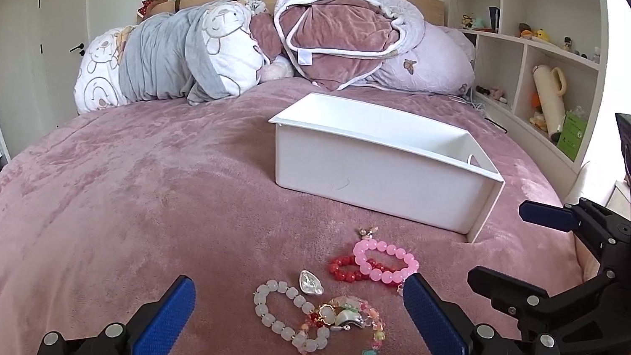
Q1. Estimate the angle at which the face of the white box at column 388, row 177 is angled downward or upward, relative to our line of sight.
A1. down by 33 deg

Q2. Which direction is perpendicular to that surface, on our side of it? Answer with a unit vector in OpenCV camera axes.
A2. (-0.29, 0.55, -0.78)

